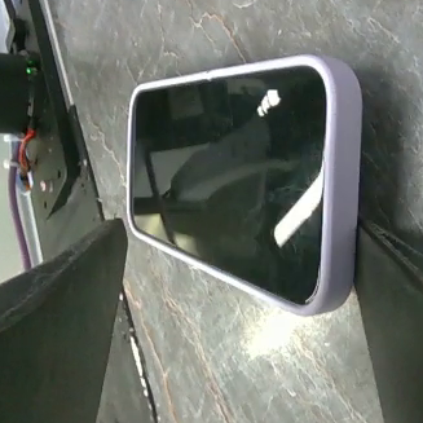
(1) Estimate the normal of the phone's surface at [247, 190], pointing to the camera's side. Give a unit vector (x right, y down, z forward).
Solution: [-0.86, 0.03, -0.51]
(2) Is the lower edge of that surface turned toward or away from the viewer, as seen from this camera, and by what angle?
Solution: 1° away
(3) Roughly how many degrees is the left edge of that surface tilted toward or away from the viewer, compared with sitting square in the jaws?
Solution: 56° away
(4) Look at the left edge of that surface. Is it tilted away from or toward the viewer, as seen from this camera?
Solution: Away
